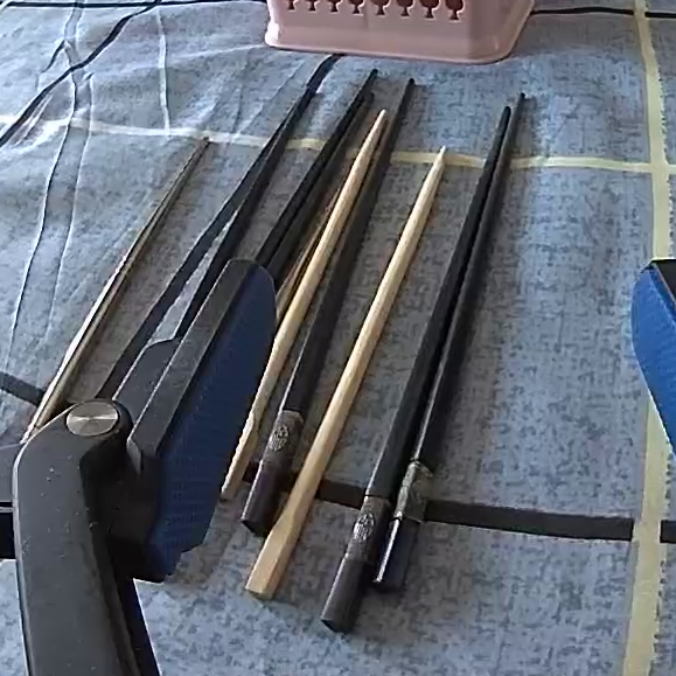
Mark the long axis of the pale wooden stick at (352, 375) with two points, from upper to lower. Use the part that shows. (446, 149) and (259, 597)
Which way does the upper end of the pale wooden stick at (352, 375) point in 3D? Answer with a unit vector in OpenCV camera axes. (0.34, -0.76, 0.56)
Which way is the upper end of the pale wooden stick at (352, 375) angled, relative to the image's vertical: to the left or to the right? Right.
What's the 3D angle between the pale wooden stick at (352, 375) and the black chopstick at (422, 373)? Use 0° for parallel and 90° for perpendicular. 1°.
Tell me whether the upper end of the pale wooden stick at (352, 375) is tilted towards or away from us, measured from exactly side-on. Away.
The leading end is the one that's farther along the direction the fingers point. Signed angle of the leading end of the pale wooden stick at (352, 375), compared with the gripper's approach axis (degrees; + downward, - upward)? -18
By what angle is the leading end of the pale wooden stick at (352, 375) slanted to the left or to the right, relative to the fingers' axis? Right by 14°.
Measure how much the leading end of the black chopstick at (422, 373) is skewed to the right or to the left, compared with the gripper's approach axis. Right by 14°.
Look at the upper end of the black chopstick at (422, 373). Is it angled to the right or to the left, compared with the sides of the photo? Right.
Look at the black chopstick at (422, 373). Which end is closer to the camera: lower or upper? Lower.
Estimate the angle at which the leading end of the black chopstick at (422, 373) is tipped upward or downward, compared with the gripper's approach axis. Up by 16°.
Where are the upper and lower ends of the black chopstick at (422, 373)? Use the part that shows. (508, 109) and (330, 629)
